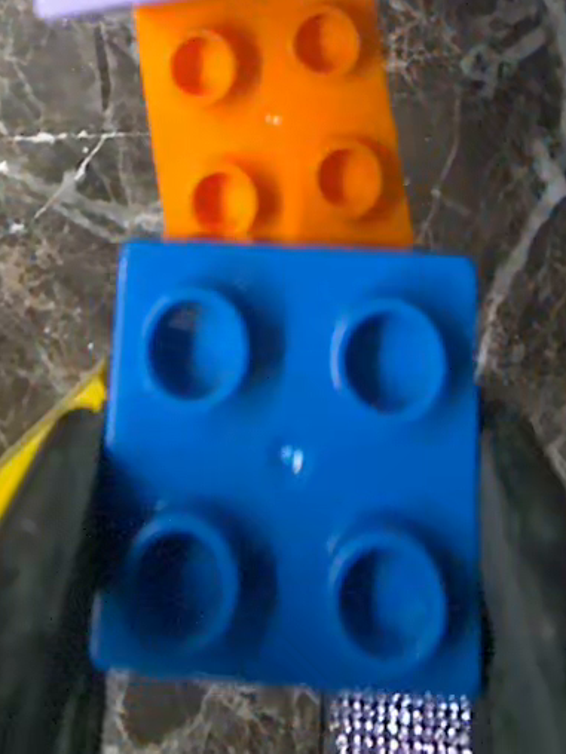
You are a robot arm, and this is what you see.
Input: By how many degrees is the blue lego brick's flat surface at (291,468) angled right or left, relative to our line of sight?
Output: 1 degree right
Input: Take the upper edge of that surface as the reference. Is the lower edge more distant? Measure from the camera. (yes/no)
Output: yes
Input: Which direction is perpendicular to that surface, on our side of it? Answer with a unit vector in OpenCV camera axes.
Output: [0.01, 0.14, -0.99]
